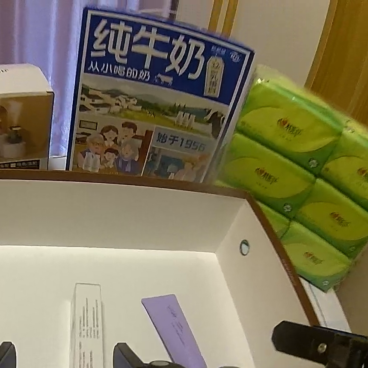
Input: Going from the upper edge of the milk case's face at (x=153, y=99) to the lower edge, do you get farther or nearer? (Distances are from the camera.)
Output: Farther
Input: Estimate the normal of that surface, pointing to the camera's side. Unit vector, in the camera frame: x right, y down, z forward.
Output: x=0.17, y=0.57, z=-0.80
